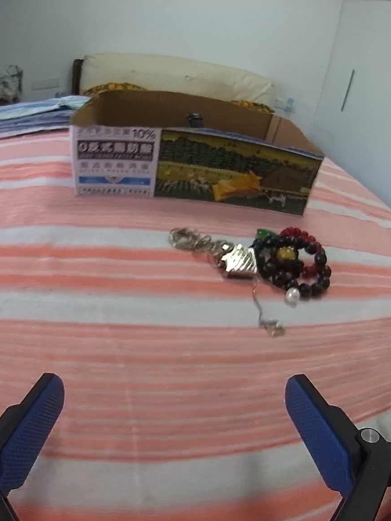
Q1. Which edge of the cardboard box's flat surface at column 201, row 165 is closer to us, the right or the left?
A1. Left

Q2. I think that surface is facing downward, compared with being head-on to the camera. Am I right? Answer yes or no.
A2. Yes

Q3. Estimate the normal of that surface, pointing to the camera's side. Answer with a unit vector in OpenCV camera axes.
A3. (0.11, 0.67, -0.73)

